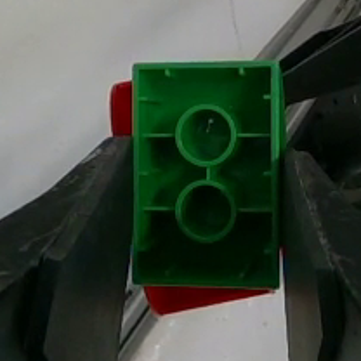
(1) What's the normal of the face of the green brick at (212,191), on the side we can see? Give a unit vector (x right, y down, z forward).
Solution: (-0.12, 0.03, -0.99)
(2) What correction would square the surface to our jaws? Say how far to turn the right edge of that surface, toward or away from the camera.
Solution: Turn it 2 degrees away from the camera.
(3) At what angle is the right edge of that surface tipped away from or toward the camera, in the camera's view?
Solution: 4 degrees toward.
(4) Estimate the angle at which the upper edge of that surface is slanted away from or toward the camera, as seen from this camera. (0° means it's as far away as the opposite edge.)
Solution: 3 degrees toward.
